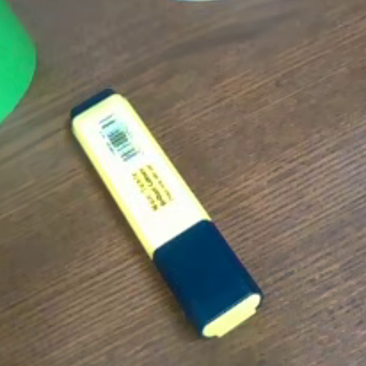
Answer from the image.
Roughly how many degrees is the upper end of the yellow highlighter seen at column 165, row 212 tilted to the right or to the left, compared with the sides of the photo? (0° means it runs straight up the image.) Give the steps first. Ends: upper column 91, row 97; lower column 237, row 325
Result: 33° to the left.
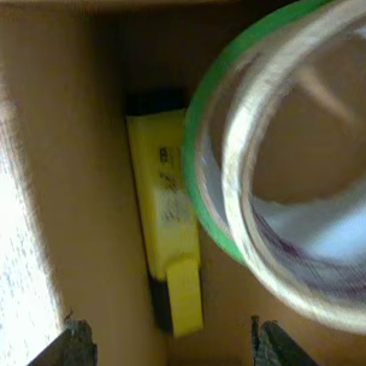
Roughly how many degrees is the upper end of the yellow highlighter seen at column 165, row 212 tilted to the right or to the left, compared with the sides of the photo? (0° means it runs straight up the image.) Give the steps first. Ends: upper column 150, row 91; lower column 181, row 336
Result: 7° to the left.
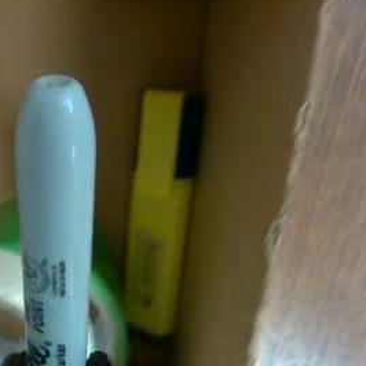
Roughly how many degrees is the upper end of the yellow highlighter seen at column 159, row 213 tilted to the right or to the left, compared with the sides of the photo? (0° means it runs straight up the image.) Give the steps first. Ends: upper column 171, row 91; lower column 148, row 334
Result: 5° to the right.
